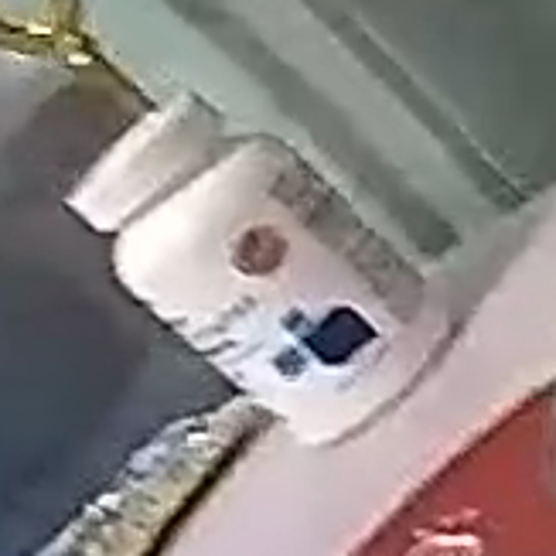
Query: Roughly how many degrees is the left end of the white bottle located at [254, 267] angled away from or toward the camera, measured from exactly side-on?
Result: 7 deg toward
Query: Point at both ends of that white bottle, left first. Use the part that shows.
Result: [116, 137] and [392, 401]
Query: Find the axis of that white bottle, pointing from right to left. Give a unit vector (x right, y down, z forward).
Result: (-0.69, -0.71, -0.14)
